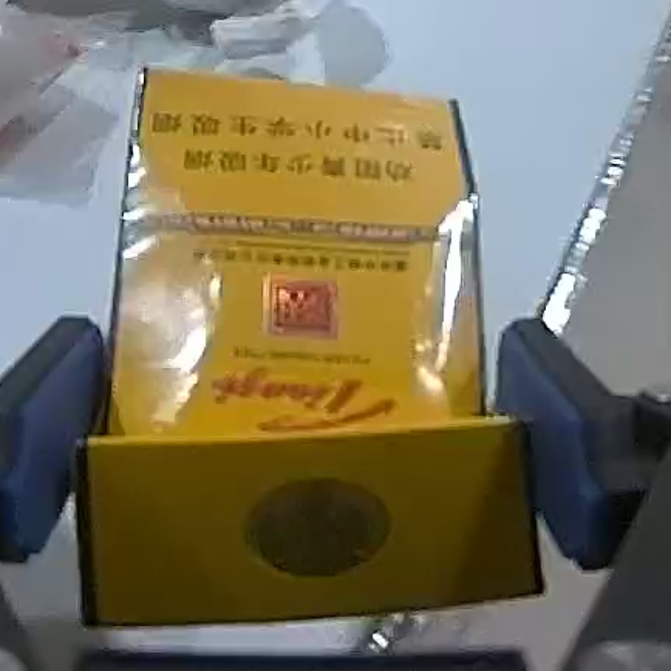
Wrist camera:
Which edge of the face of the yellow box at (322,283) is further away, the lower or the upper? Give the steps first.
Normal (right, down, forward): x=0.13, y=-0.62, z=-0.77
Result: the upper edge
